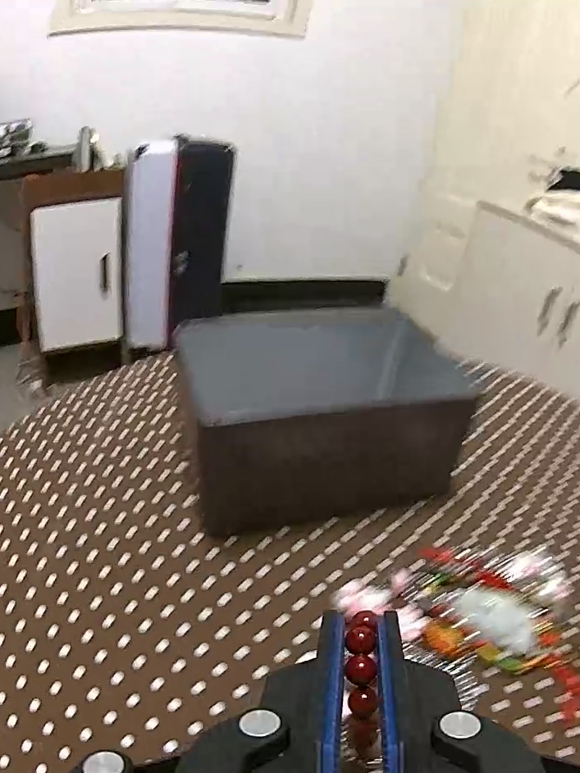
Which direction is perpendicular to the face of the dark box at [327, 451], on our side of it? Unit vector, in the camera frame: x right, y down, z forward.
[0.33, 0.49, -0.80]
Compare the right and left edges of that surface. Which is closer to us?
Left.
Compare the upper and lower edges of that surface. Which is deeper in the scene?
Lower.
